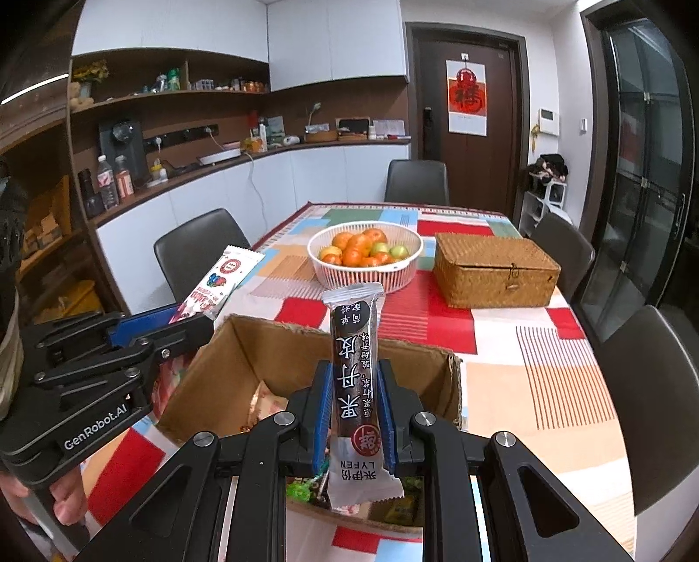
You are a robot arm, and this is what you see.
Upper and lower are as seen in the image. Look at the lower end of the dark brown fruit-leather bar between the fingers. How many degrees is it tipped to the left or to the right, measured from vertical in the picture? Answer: 2° right.
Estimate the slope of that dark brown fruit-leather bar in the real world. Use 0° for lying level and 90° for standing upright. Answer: 35°.
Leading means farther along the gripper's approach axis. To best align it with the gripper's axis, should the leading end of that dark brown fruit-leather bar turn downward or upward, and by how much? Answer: Turn it 55° down.
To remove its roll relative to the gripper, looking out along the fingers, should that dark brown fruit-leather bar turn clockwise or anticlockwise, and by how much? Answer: Turn it 3° clockwise.
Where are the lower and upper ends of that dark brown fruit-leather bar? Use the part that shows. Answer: column 358, row 511 and column 350, row 283
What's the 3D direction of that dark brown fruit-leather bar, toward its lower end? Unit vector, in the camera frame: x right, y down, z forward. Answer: [0.03, 0.92, -0.40]
